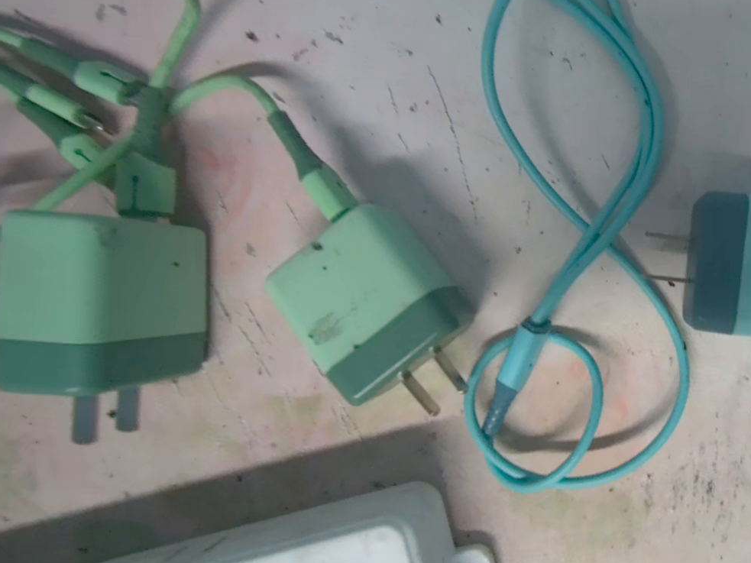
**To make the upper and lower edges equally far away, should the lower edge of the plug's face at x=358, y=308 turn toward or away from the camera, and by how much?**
turn it 3° toward the camera

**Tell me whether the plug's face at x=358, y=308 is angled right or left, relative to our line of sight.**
left

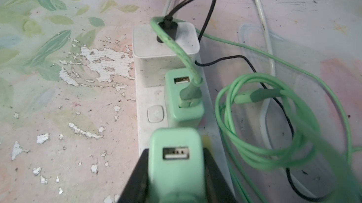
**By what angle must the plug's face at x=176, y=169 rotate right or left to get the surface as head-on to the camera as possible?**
turn it 2° left

